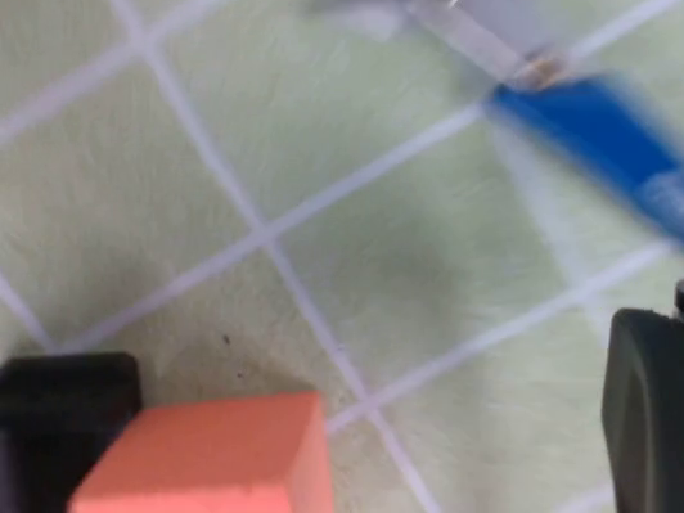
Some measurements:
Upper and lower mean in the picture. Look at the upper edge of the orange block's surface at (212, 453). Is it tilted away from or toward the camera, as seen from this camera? Away from the camera
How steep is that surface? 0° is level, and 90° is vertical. 88°
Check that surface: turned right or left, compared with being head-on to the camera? Left
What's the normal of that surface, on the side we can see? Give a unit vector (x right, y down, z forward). [-0.09, -0.97, -0.24]
